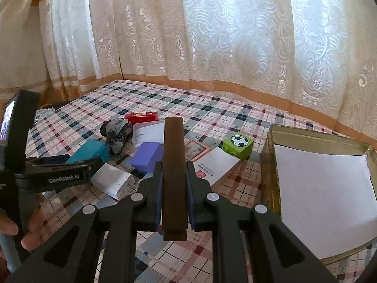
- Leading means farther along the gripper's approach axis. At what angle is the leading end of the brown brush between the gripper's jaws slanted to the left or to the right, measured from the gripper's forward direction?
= 0 degrees
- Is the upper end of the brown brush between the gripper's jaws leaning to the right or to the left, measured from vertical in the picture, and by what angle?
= 0 degrees
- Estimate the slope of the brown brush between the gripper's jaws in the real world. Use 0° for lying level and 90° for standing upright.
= 16 degrees
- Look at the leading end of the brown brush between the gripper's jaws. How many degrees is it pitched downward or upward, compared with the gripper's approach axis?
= upward by 35 degrees
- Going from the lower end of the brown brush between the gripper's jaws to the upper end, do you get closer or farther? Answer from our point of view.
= farther
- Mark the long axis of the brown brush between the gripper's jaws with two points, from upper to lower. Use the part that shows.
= <174, 116> and <174, 240>
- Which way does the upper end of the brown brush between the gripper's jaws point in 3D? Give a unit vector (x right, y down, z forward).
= [-0.06, -0.82, 0.57]
